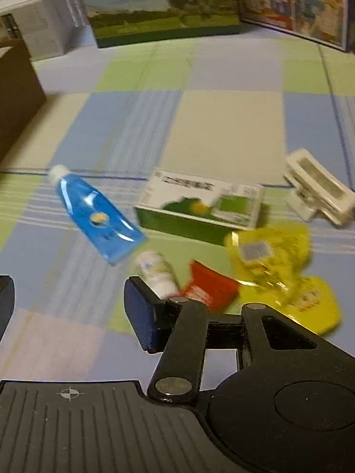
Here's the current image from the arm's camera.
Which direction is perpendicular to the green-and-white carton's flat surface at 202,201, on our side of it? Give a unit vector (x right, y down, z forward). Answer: x=-0.10, y=-0.56, z=-0.82
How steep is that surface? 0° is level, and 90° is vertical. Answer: 1 deg
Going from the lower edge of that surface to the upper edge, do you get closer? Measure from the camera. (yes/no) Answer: no
